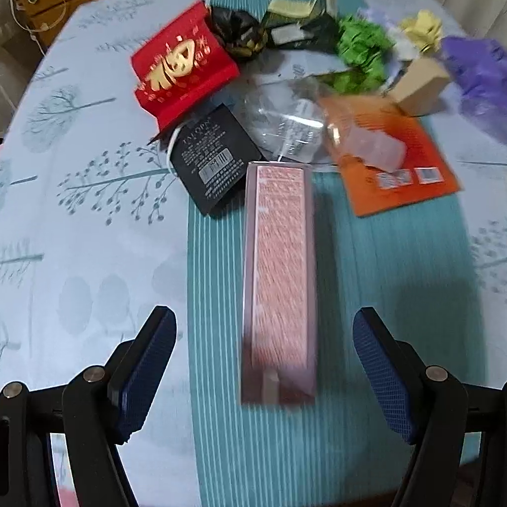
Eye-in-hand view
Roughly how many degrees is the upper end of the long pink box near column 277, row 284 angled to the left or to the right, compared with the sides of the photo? 1 degree left
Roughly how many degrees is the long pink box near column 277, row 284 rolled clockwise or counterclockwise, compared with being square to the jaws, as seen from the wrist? 0 degrees
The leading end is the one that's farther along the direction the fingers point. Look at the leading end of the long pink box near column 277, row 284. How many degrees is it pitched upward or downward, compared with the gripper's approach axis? 55 degrees up
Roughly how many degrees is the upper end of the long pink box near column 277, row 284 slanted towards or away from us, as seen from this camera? 13 degrees away
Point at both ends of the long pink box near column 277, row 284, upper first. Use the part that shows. column 275, row 161 and column 278, row 406
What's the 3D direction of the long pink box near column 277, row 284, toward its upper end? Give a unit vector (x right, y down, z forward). x=0.01, y=-0.96, z=0.29
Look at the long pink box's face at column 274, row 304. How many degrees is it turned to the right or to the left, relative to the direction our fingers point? 1 degree right
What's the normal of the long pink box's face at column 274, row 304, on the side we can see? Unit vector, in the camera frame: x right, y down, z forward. x=0.00, y=-0.28, z=-0.96
